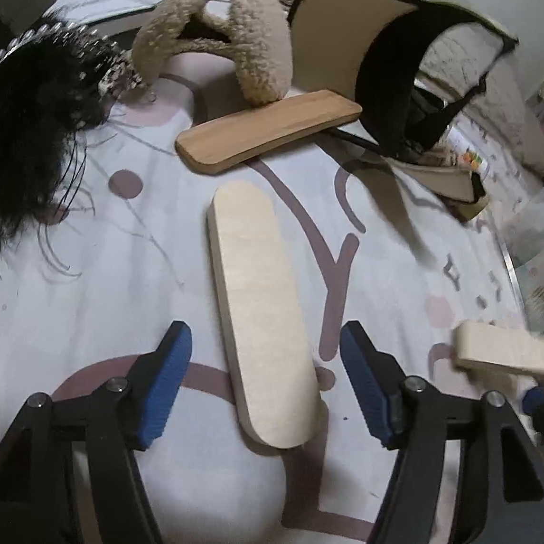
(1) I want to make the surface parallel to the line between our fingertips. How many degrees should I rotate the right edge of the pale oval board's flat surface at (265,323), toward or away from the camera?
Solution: turn it toward the camera by 17°
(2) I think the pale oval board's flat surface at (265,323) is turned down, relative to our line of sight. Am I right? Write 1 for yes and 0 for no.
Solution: 0
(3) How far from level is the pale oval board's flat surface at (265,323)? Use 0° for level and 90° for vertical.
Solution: 6°
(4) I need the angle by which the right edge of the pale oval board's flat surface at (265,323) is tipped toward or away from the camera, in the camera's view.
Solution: away from the camera by 19°
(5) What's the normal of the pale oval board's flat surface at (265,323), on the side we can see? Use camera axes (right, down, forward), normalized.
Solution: x=0.33, y=-0.42, z=-0.84
